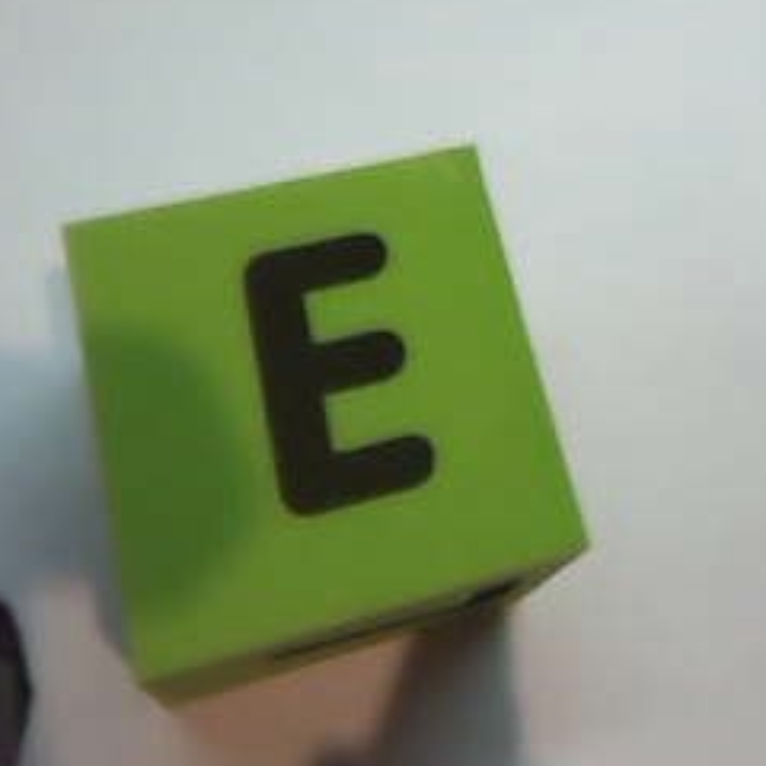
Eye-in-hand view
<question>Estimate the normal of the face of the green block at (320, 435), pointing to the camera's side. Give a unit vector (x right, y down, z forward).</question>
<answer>(0.07, -0.26, -0.96)</answer>
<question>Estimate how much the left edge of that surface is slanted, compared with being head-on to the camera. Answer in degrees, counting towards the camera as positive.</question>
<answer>2</answer>
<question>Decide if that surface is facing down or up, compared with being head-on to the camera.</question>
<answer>up</answer>
